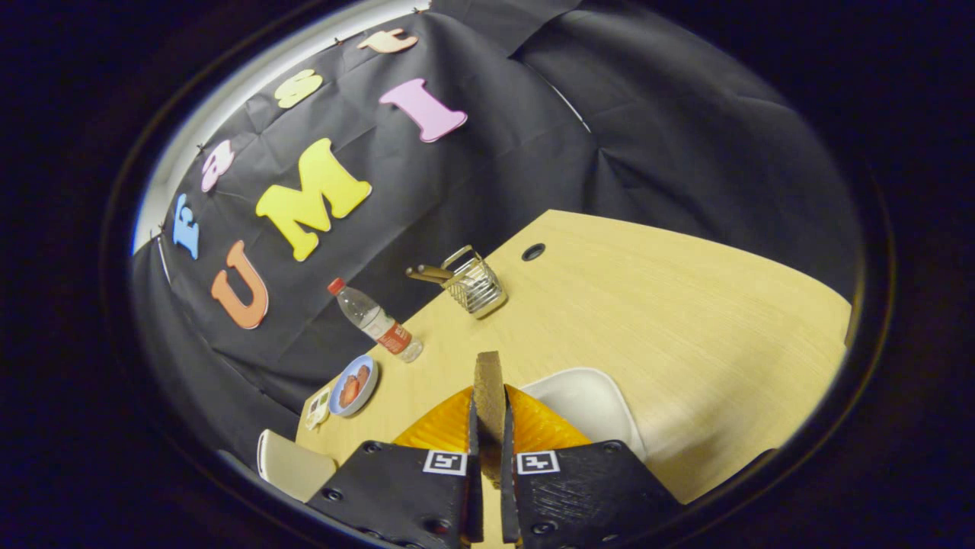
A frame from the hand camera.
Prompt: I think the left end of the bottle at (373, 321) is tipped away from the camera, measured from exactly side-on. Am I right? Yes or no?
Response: No.

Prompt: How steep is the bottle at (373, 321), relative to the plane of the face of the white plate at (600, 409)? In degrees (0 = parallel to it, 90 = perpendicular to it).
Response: 84°.

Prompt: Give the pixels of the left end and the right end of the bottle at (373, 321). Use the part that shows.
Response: (333, 282) and (417, 356)

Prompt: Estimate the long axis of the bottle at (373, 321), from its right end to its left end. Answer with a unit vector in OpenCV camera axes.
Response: [-0.59, -0.74, -0.32]

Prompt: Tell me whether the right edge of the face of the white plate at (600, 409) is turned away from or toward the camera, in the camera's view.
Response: Toward.

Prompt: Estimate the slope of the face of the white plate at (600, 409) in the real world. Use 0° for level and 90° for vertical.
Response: 1°.

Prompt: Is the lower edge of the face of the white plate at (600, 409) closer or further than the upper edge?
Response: Closer.

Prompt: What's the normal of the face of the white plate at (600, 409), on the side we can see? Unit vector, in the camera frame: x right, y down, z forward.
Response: [-0.59, -0.70, -0.41]

